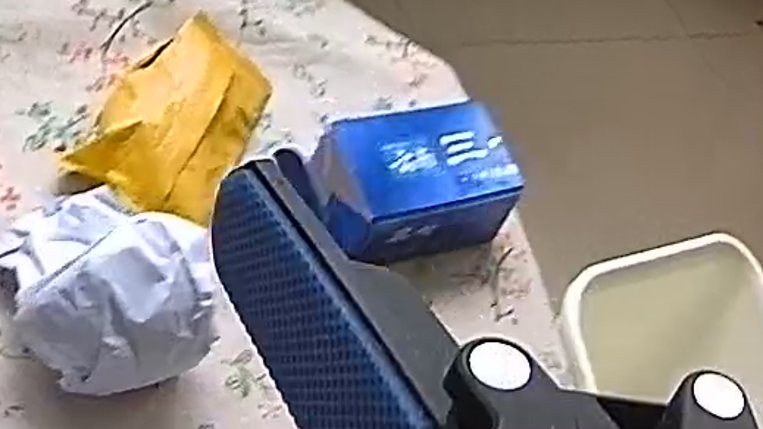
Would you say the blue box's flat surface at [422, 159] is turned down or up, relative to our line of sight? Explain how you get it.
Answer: Normal (right, down, forward): x=0.49, y=-0.49, z=-0.72
Result: Up
